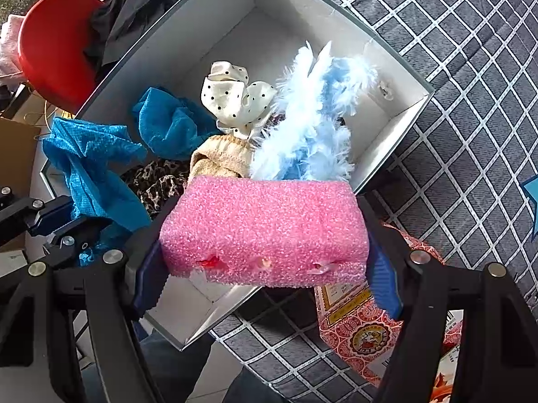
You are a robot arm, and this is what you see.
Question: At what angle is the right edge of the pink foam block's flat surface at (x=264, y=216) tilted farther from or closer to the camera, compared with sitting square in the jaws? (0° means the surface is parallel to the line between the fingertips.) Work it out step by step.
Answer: Normal (right, down, forward): x=0.01, y=-0.78, z=-0.63
Line between the fingertips: x=1.00, y=0.00, z=0.01
Result: 0°

